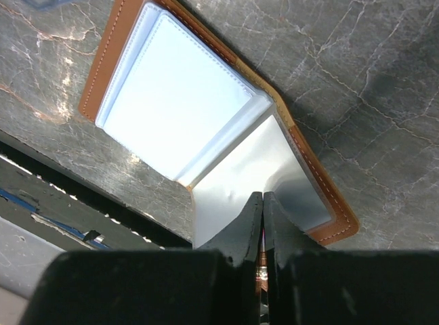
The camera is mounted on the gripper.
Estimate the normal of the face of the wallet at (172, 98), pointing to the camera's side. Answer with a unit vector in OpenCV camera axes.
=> (-0.41, 0.58, -0.70)
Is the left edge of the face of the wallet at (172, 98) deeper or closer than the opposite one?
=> deeper
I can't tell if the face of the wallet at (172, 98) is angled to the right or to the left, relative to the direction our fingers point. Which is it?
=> to the left
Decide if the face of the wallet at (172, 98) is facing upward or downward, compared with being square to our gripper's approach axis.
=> upward
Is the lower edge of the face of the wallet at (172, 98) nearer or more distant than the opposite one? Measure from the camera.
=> more distant
